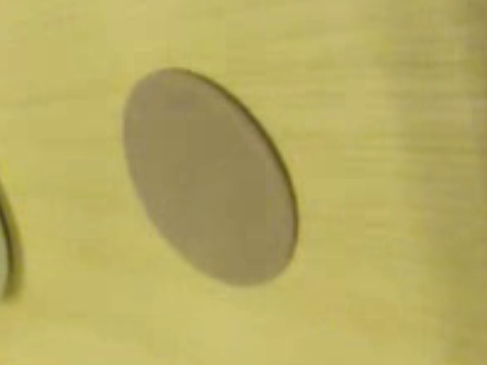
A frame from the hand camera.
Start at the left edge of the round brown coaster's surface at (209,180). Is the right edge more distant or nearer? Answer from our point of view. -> nearer
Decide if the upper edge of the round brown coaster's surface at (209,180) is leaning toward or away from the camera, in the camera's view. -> toward
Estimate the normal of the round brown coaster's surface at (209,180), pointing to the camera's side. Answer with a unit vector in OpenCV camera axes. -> x=-0.70, y=0.37, z=-0.61
